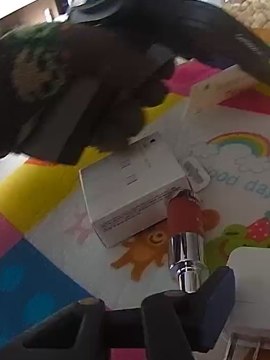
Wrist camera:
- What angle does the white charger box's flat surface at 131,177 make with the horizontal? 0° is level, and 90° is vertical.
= 2°.
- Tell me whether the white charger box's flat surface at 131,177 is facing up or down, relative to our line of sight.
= Up.
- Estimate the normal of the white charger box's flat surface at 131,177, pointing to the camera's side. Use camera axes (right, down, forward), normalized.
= [-0.34, -0.74, -0.58]
